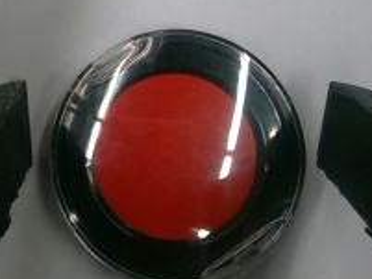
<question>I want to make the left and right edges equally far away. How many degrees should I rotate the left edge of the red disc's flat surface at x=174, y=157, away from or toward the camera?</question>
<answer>turn it away from the camera by 5 degrees</answer>
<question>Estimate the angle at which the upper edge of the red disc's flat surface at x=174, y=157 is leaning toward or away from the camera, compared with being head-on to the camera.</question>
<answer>toward by 3 degrees</answer>
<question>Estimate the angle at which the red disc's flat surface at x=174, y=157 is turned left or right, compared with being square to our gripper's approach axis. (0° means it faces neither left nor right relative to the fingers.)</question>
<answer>0 degrees</answer>
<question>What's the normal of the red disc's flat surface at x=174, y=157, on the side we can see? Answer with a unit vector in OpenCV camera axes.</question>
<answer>(0.12, 0.01, -0.99)</answer>
